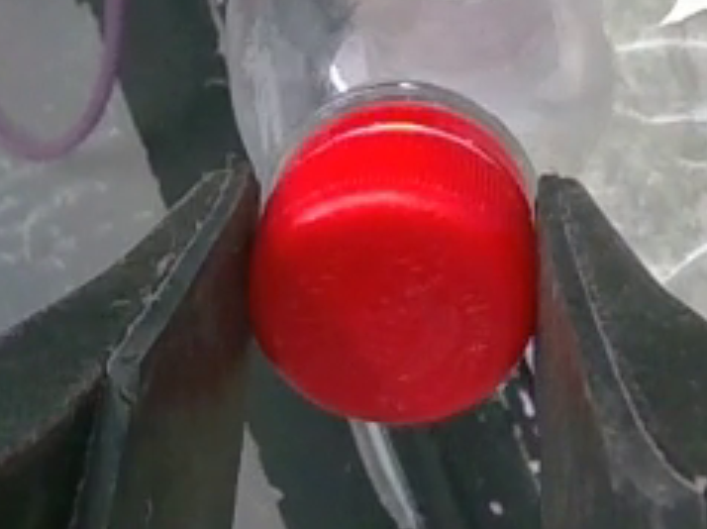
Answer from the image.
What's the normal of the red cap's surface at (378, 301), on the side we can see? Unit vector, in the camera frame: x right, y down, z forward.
x=-0.08, y=0.52, z=-0.85
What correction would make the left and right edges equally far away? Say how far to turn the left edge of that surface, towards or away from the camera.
Turn it 4° towards the camera
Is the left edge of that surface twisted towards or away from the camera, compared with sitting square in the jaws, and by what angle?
1° away
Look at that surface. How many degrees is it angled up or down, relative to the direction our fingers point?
28° up
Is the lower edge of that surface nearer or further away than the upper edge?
Further away
